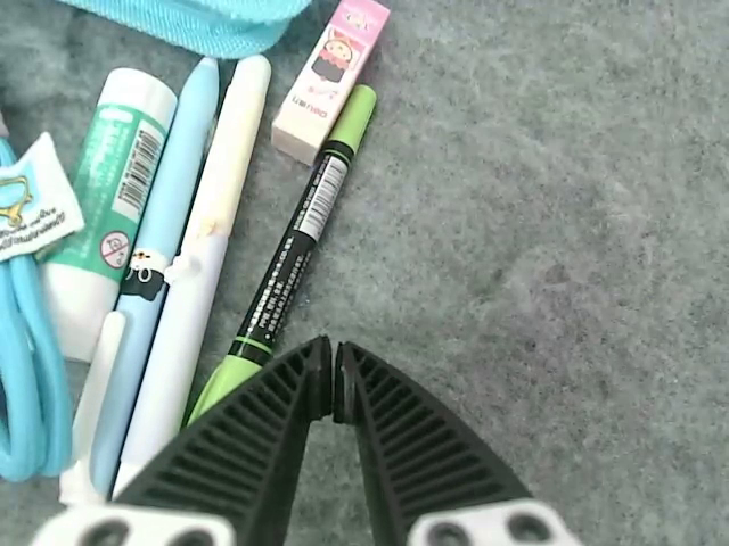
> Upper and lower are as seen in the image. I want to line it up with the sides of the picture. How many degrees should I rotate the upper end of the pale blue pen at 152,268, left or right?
Turn it 14° left.
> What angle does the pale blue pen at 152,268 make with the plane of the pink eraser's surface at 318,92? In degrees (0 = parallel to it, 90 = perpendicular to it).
3°.
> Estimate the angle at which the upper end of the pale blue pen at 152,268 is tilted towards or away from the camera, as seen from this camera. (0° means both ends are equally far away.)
15° away.
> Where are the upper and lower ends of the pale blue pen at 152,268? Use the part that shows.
205,56 and 95,495
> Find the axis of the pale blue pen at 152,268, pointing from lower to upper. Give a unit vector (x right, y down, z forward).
(0.12, -0.95, 0.28)
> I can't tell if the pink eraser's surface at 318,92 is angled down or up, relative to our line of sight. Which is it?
Up.
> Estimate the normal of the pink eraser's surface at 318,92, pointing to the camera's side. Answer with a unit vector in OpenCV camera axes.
(0.20, -0.20, -0.96)
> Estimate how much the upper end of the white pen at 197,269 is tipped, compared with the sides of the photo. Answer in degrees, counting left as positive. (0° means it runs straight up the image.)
-15
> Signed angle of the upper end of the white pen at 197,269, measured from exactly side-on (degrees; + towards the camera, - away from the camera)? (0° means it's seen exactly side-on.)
-14
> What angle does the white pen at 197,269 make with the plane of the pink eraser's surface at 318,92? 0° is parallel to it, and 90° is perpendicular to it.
1°.
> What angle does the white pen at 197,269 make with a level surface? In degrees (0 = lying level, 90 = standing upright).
2°.
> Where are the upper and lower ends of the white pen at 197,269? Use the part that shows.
255,53 and 135,499
